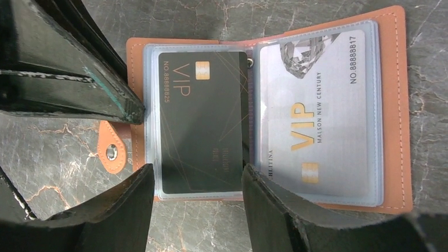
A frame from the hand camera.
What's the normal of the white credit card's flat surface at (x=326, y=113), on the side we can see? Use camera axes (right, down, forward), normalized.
[-0.34, -0.05, -0.94]

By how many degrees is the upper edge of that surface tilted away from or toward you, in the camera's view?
away from me by 5°

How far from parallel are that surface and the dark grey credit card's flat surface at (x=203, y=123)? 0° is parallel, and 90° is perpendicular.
22°

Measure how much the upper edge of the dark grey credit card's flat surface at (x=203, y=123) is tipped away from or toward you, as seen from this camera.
away from me by 4°

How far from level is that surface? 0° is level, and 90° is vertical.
25°

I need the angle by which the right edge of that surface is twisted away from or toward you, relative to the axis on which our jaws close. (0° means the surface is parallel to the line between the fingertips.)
toward me by 3°

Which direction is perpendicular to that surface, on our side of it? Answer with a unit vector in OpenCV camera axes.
[0.03, -0.06, -1.00]

